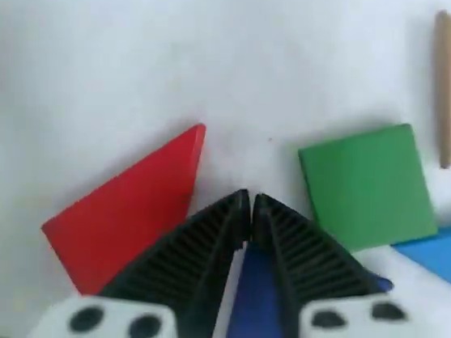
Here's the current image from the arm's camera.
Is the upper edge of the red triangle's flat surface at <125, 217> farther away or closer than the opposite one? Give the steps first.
Normal (right, down, forward): x=-0.20, y=0.11, z=-0.97
Result: closer
